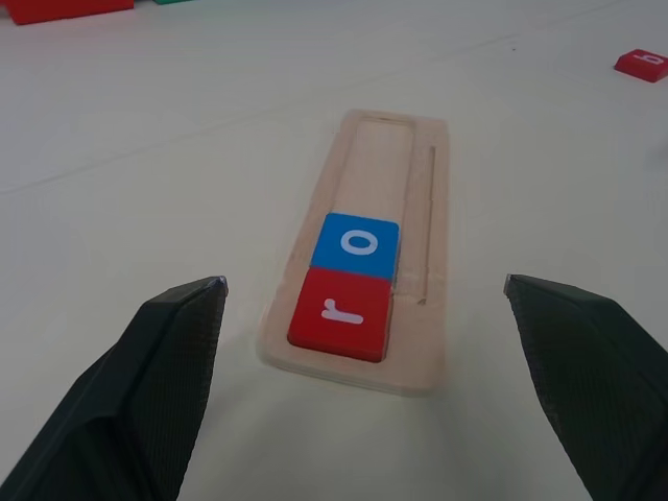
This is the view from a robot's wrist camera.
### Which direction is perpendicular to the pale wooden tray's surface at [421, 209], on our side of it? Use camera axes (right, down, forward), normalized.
(0.01, -0.70, -0.71)

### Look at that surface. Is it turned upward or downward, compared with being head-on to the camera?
Up

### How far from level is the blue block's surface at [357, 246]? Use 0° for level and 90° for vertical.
1 degree

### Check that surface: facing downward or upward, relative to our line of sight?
Up

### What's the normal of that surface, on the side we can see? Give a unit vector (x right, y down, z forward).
(0.04, -0.69, -0.72)

